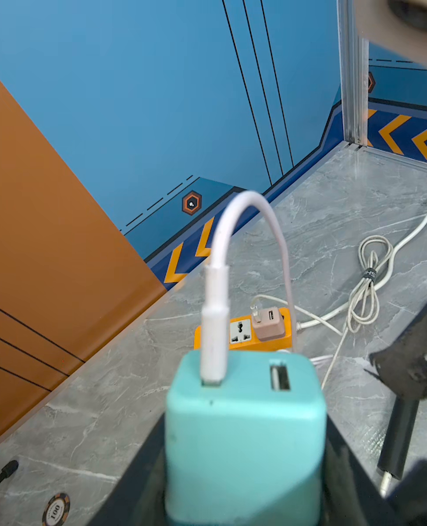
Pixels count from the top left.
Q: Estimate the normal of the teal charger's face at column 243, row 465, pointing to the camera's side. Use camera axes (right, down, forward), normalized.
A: x=-0.11, y=0.08, z=-0.99
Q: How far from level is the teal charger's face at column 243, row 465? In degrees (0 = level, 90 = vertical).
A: 47 deg.
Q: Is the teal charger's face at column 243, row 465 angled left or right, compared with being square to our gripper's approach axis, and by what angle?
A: 0 deg.
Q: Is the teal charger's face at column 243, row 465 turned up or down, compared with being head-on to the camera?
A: Down.
